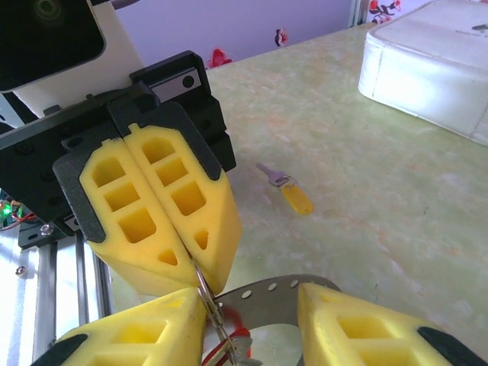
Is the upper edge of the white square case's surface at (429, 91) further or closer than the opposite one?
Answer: Closer
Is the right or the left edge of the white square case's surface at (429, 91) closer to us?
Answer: Right
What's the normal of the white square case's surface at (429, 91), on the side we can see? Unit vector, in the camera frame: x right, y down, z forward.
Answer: (-0.81, 0.47, -0.36)
